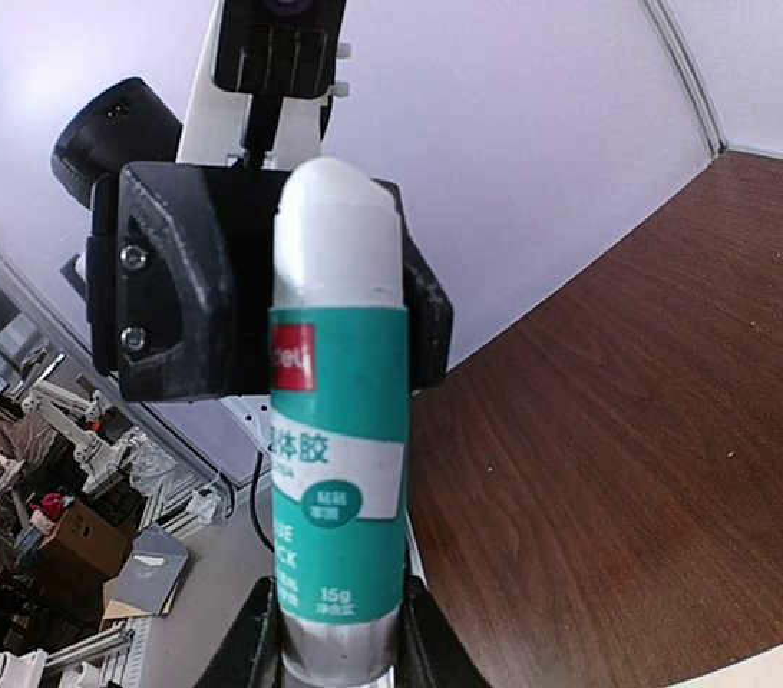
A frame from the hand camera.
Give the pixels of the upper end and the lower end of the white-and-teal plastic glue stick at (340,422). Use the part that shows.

(339,158) and (339,686)

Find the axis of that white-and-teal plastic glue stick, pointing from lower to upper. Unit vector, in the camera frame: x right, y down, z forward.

[0.00, -1.00, -0.06]

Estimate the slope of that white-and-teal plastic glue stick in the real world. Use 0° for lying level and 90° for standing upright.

46°.

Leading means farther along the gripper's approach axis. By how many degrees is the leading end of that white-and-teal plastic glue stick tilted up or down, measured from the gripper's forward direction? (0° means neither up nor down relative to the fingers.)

Up by 69°.

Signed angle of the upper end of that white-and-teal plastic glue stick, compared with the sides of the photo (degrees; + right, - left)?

0

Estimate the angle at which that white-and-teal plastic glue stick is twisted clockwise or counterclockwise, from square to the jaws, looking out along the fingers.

Clockwise by 1°.

